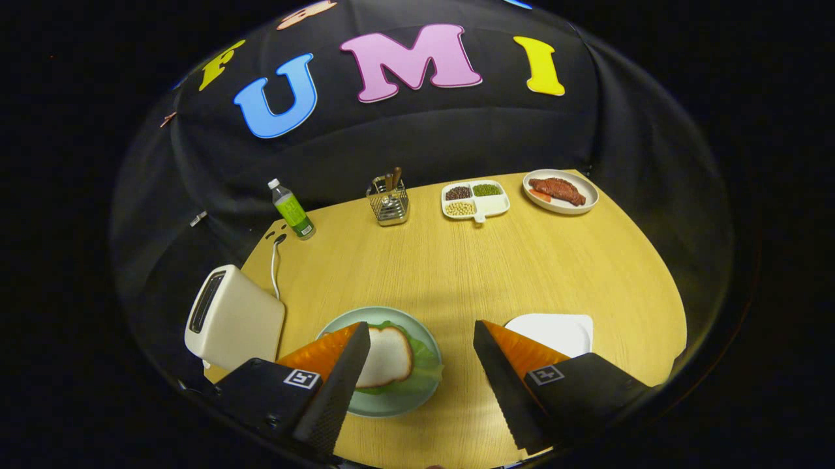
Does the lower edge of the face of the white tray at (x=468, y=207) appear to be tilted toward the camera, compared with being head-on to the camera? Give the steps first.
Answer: Normal (right, down, forward): [-0.29, -0.70, -0.66]
Result: yes
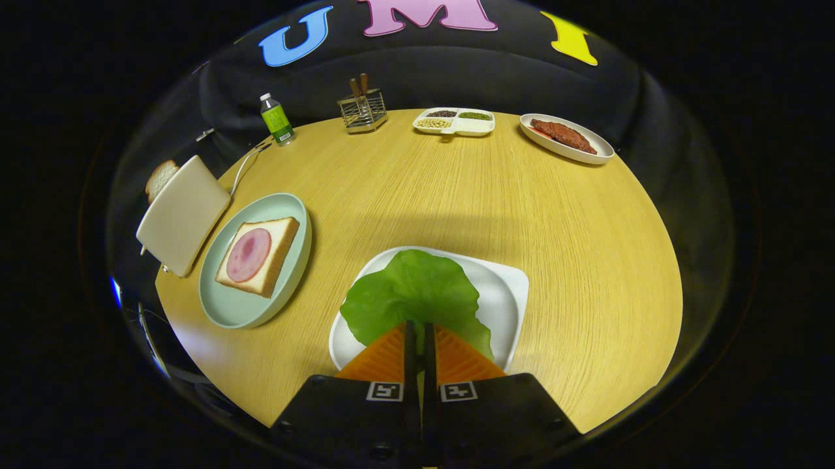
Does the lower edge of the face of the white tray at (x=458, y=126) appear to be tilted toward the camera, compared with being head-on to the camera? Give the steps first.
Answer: Normal (right, down, forward): [-0.13, -0.57, -0.81]
Result: yes
